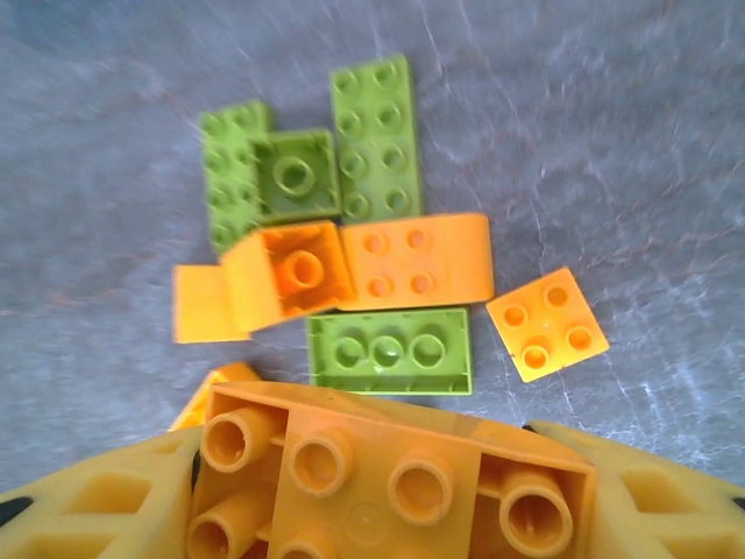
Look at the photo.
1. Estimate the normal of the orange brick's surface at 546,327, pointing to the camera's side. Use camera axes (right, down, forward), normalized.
x=-0.32, y=0.03, z=-0.95
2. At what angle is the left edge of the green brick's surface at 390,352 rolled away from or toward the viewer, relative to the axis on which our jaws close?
Away by 18 deg
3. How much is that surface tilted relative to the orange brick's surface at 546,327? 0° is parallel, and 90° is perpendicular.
2 deg
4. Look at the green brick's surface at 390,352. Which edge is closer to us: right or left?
Right
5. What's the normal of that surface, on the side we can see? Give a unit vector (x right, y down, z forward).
x=-0.32, y=0.06, z=-0.95
